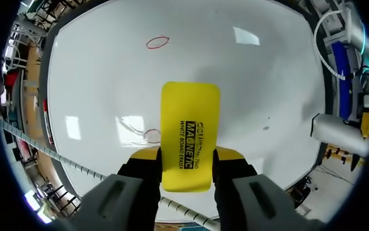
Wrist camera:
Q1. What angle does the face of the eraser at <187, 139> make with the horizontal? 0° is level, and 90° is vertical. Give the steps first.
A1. Normal (right, down, forward): (0.01, 0.08, -1.00)
Up: (0.01, 0.15, -0.99)
Result: 4 deg

